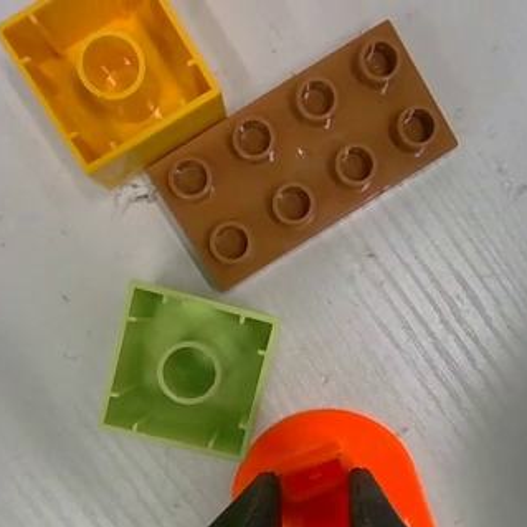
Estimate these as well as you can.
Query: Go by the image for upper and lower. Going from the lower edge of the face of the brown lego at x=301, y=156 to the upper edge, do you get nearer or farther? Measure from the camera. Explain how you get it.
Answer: Normal (right, down, forward): (-0.02, -0.08, -1.00)
Result: farther
